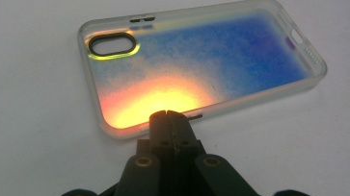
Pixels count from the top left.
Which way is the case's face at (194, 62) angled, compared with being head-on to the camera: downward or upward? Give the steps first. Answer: Normal (right, down, forward): x=0.21, y=-0.43, z=-0.88
Result: Up.
